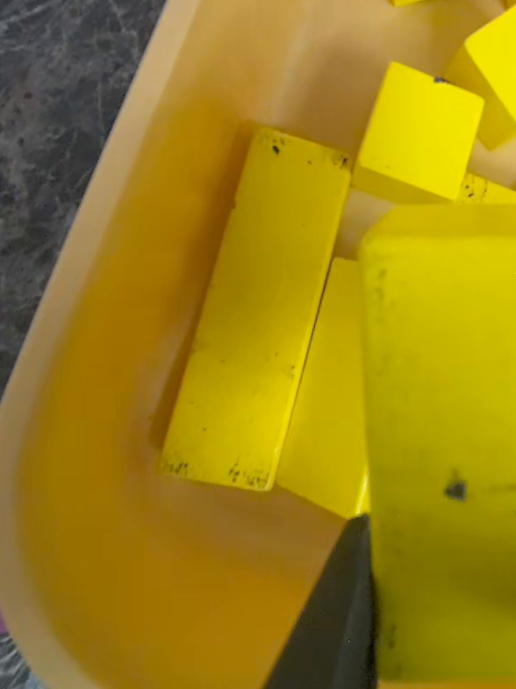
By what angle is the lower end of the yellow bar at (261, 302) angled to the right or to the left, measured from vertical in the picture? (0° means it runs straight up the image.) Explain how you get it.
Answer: Ends: lower (210, 483); upper (307, 141)
Result: 16° to the left.
